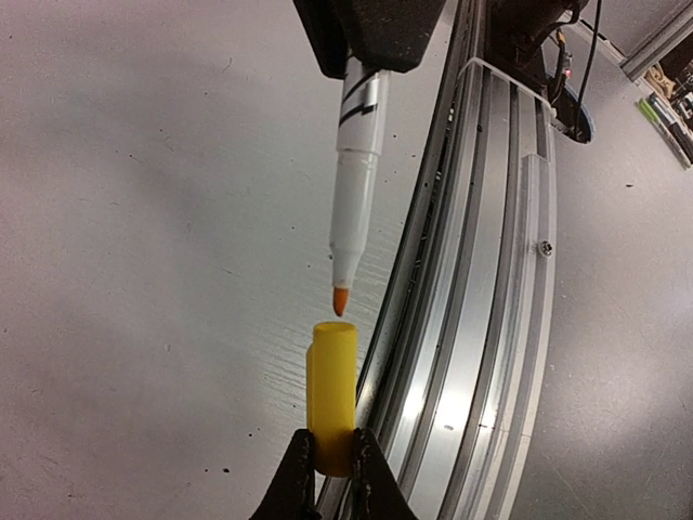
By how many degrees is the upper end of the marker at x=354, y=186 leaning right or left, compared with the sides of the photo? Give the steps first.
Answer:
Ends: upper x=368, y=56; lower x=340, y=315
Result: Right by 6 degrees.
